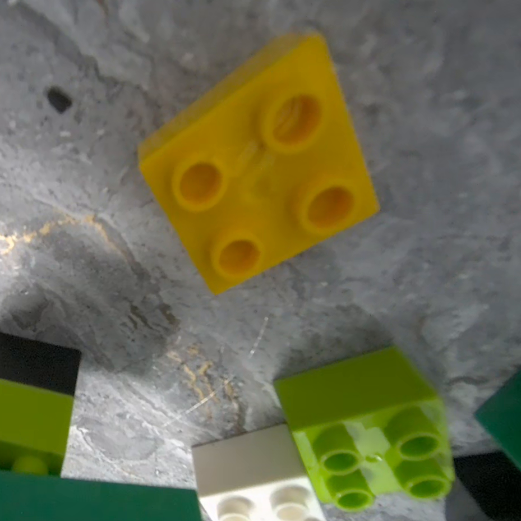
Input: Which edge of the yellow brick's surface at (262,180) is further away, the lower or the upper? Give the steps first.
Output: Normal (right, down, forward): x=0.31, y=0.43, z=-0.85
Result: lower
